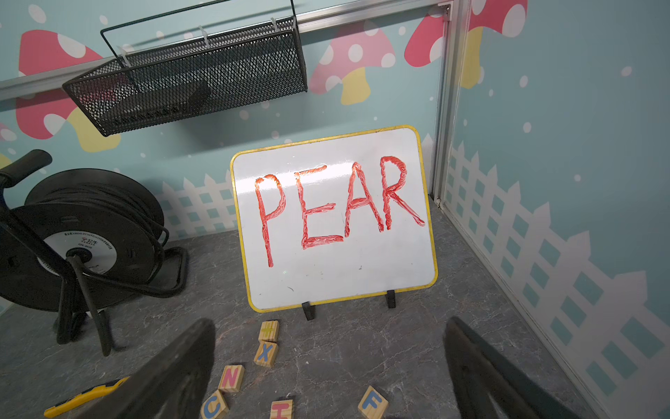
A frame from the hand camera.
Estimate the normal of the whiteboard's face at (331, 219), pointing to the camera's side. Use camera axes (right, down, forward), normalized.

x=0.02, y=0.04, z=-1.00

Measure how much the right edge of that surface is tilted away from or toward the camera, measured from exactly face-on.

0°.

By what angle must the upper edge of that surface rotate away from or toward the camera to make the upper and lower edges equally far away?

Turn it 4° away from the camera.

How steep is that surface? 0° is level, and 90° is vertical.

57°.

